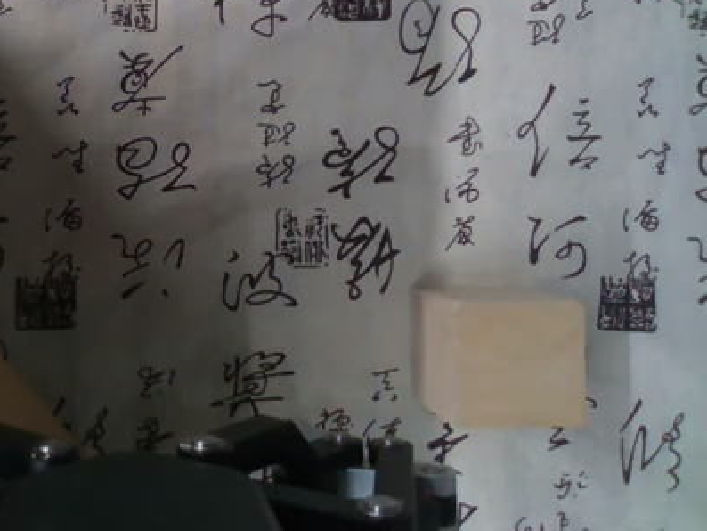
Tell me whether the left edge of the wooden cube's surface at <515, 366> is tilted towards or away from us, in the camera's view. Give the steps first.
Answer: Normal (right, down, forward): (0.24, 0.05, -0.97)
Result: towards
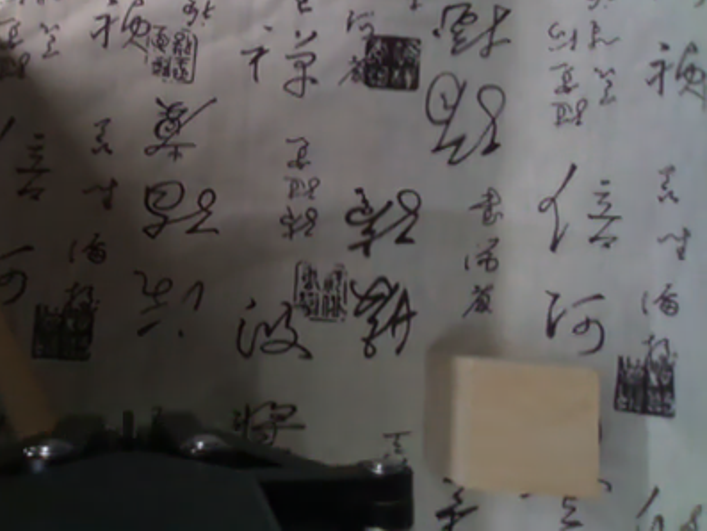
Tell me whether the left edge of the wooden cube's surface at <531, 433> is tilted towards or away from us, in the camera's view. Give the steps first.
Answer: Normal (right, down, forward): (0.21, -0.06, -0.98)
Result: towards
